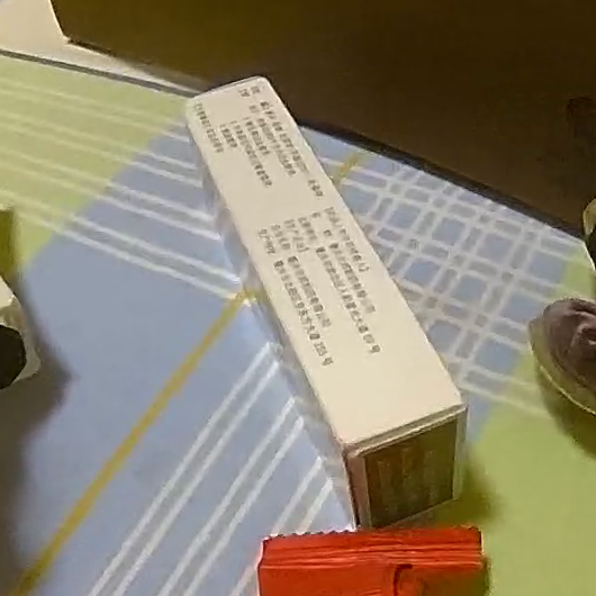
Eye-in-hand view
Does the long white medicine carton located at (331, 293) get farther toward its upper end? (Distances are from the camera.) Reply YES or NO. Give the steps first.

Ends: upper (216, 86); lower (444, 504)
Axis, lower to upper (right, down, forward): [-0.35, -0.69, 0.63]
Result: YES

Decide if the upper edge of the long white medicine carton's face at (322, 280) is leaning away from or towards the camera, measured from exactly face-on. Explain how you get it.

Normal (right, down, forward): [-0.11, -0.66, -0.74]
Result: away

